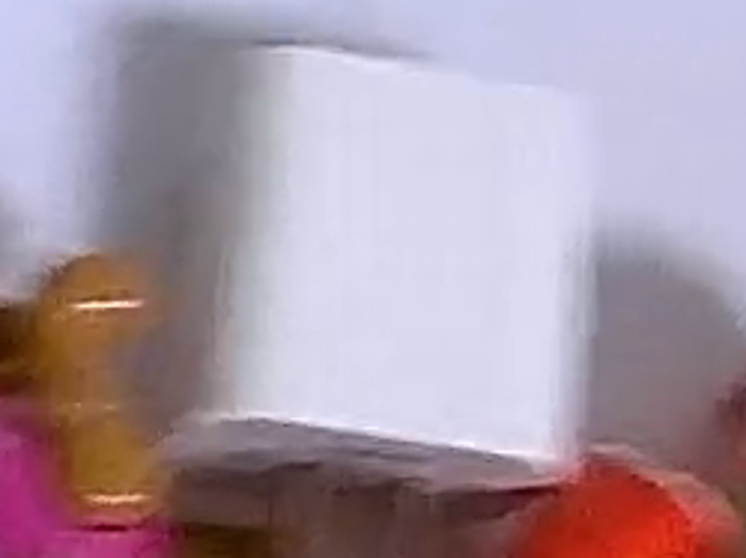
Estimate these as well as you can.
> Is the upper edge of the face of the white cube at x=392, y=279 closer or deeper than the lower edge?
deeper
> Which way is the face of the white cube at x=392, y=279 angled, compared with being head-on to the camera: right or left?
right
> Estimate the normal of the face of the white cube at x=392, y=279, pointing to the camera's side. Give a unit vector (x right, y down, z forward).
x=0.29, y=-0.36, z=-0.88
